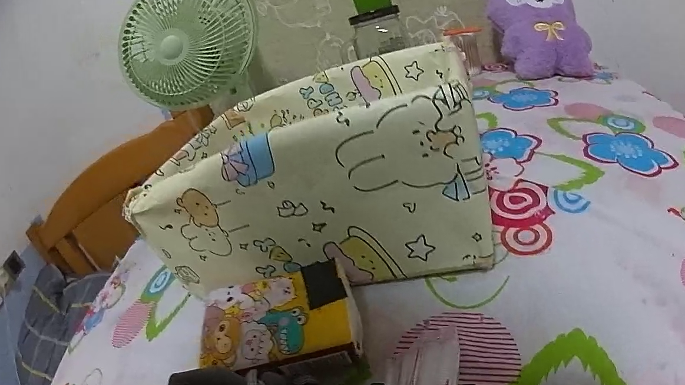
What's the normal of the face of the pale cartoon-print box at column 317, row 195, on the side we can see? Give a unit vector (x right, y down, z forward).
x=-0.18, y=0.52, z=-0.83

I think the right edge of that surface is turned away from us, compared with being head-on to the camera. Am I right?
no

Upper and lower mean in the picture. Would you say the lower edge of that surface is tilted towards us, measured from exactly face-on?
no

